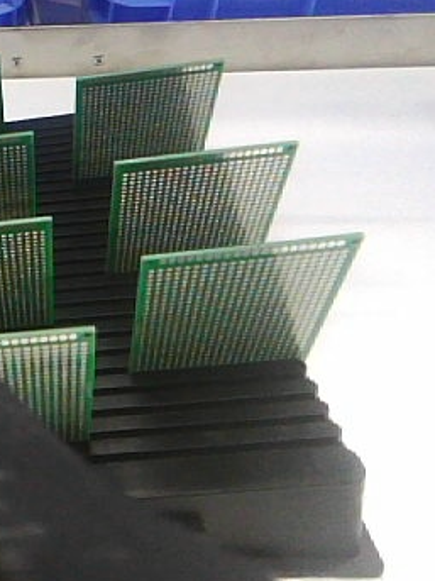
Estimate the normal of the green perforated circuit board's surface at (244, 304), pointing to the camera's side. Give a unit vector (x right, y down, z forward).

x=0.27, y=0.79, z=-0.55

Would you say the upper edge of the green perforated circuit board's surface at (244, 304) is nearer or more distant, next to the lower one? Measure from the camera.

nearer

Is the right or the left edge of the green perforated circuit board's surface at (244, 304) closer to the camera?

the left edge

